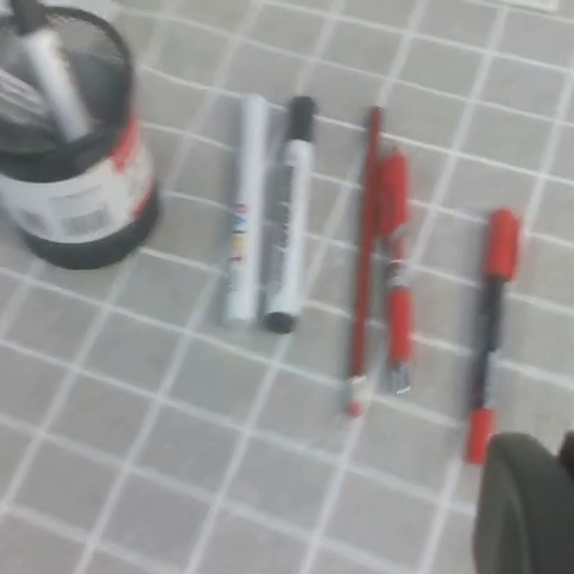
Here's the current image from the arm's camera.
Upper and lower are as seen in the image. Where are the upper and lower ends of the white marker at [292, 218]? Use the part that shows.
[305, 97] and [279, 333]

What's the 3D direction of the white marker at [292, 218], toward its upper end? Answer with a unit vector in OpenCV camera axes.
(0.09, -0.87, 0.49)

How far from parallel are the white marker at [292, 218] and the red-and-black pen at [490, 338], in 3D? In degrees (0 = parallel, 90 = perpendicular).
7 deg

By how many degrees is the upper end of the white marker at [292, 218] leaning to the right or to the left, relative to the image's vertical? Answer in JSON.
{"direction": "right", "degrees": 6}

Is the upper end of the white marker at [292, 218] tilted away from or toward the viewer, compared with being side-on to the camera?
Away

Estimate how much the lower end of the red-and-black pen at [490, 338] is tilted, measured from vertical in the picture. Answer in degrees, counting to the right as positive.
-7

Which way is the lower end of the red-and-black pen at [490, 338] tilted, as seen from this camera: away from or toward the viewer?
Toward

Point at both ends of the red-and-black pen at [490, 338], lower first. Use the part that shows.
[475, 464] and [506, 210]

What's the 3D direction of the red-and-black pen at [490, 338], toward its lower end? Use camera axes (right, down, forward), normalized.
(-0.20, 0.88, -0.44)

